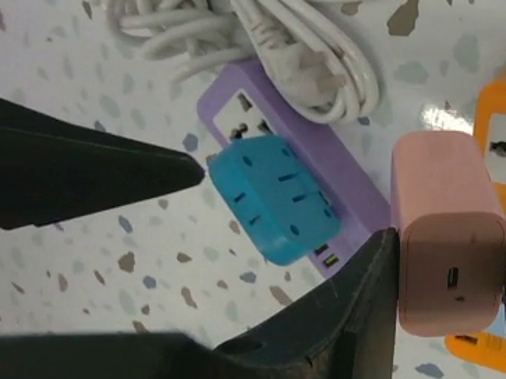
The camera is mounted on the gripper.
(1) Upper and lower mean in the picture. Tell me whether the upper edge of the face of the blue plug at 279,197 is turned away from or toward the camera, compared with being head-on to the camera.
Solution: away from the camera
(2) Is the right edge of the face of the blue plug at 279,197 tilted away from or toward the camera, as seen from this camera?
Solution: away from the camera
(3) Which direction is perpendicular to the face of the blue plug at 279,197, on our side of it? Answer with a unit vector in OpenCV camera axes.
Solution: x=0.65, y=-0.53, z=-0.55
